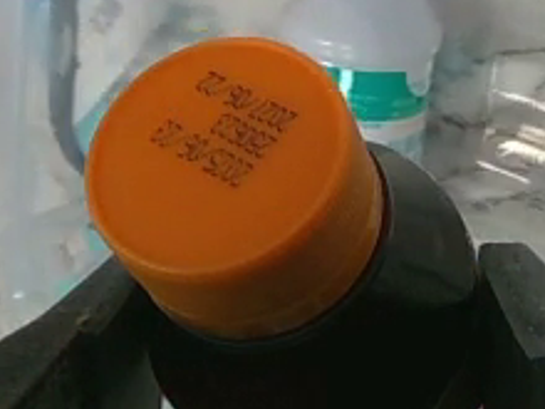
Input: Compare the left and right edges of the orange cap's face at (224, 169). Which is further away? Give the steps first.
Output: Normal (right, down, forward): [-0.23, -0.47, -0.85]
Result: left
